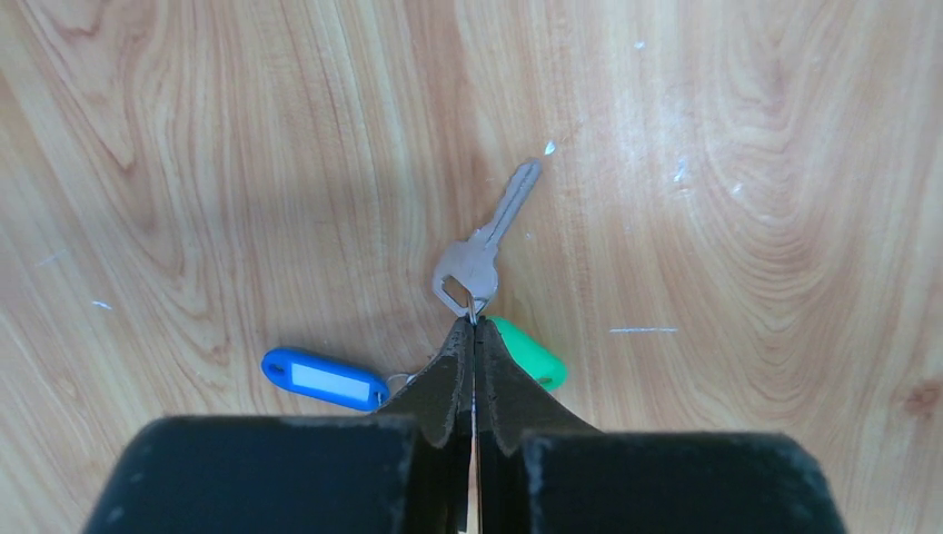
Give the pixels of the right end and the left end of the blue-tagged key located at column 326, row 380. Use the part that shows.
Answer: column 387, row 400 and column 262, row 359
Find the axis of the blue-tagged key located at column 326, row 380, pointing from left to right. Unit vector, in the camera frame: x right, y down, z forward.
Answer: [0.95, 0.32, 0.02]
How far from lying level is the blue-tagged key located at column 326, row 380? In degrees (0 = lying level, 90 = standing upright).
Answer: 1 deg
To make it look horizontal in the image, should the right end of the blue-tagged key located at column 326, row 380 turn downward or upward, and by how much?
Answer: Turn it 18 deg up
